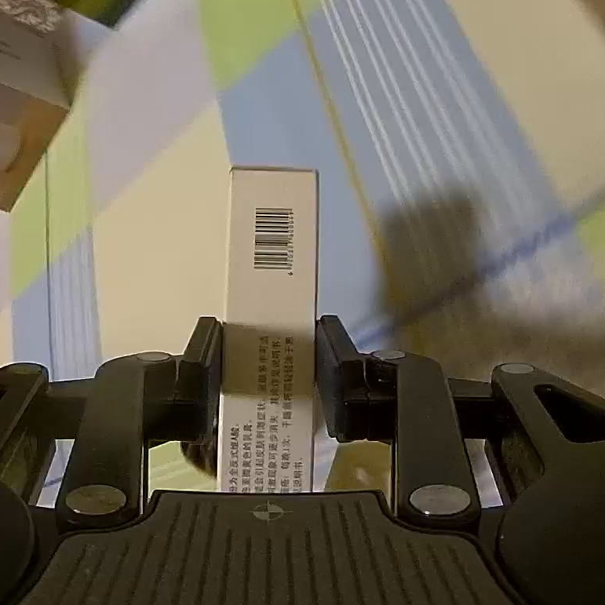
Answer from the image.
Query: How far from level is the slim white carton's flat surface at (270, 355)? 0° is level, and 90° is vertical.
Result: 45°
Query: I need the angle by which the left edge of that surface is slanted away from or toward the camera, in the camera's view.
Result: 1° toward the camera
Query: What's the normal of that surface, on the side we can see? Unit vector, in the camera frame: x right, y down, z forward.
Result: x=0.07, y=-0.20, z=-0.98
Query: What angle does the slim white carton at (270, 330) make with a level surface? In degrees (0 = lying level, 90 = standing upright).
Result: 3°
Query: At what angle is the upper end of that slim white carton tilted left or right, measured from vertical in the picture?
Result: 1° right
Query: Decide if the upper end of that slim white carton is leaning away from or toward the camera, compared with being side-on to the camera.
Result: Away from the camera
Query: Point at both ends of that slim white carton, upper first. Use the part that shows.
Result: (272, 167) and (268, 493)
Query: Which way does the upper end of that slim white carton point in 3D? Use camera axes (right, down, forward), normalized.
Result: x=0.00, y=-0.98, z=0.21
